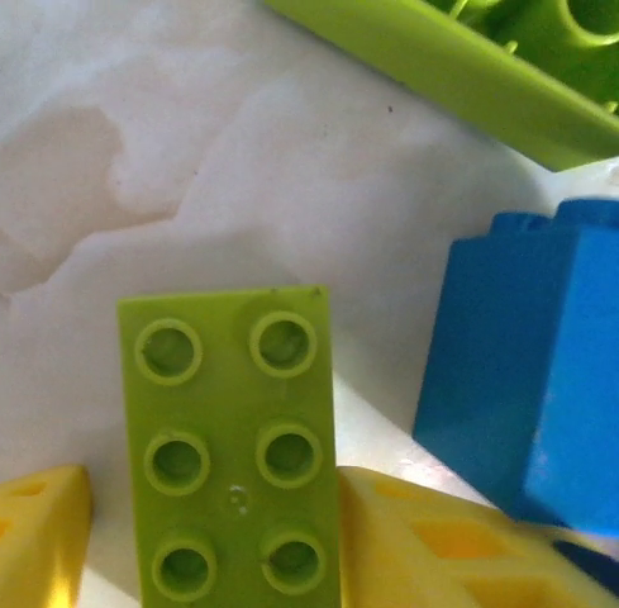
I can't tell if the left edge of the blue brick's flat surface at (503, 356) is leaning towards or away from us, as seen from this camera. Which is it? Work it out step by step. Normal (right, down, forward): (-0.95, -0.19, -0.26)
Result: away from us
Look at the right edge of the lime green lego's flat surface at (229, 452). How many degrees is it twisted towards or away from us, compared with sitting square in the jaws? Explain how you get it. Normal (right, down, forward): (0.16, 0.03, -0.99)
Line between the fingertips: (0.98, 0.01, 0.20)
Result: towards us by 2°
